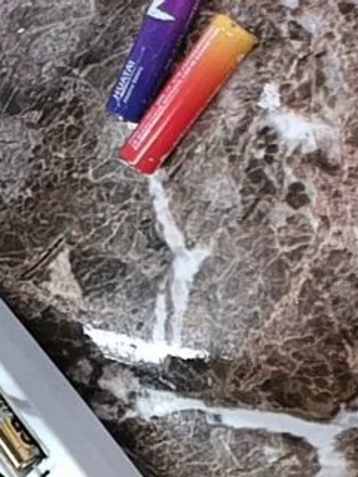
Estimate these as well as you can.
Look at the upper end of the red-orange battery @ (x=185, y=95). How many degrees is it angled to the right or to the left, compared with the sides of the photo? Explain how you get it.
Ends: upper (x=238, y=24); lower (x=132, y=166)
Result: 37 degrees to the right
